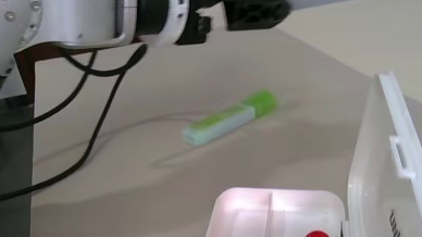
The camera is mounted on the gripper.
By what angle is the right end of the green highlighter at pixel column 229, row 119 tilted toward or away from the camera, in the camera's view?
34° away.
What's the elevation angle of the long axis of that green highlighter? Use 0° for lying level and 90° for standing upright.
2°.
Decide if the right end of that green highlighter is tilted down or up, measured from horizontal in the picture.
Up.
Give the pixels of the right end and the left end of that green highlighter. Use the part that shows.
column 274, row 97 and column 185, row 140
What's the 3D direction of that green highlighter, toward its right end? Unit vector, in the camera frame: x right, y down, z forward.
x=0.77, y=-0.36, z=0.52
